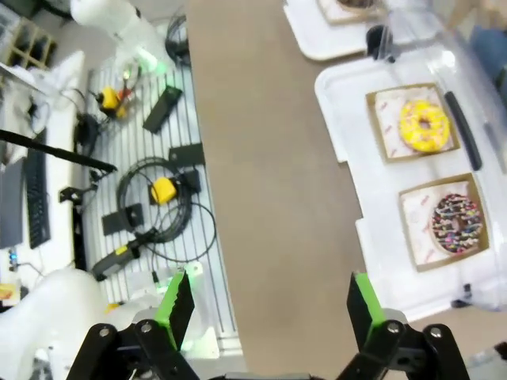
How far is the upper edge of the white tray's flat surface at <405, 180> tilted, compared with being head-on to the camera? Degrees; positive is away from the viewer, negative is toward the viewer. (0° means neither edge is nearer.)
13

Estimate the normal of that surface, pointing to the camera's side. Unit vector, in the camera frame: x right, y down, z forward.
x=-0.30, y=-0.19, z=-0.94

